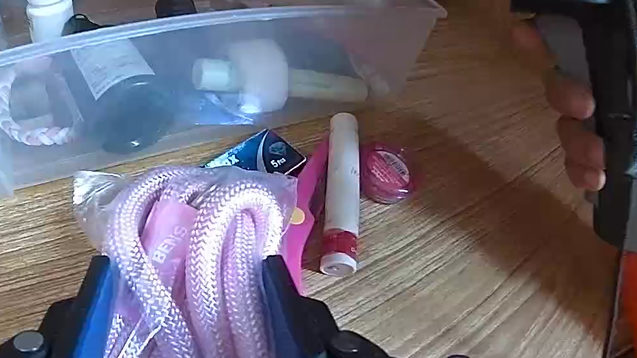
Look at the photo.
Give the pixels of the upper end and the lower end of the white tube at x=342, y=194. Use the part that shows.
x=344, y=113 and x=337, y=276
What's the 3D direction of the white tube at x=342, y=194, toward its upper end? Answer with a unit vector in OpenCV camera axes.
[0.06, -0.78, 0.63]
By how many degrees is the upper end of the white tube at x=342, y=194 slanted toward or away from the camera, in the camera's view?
Away by 39 degrees.
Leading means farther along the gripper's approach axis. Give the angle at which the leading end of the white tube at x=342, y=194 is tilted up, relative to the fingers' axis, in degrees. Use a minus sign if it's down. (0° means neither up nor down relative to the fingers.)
37
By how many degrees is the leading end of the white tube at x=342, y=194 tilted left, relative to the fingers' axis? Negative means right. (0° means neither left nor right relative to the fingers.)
-19
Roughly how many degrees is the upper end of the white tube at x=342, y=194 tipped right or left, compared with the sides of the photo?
Right by 3 degrees.
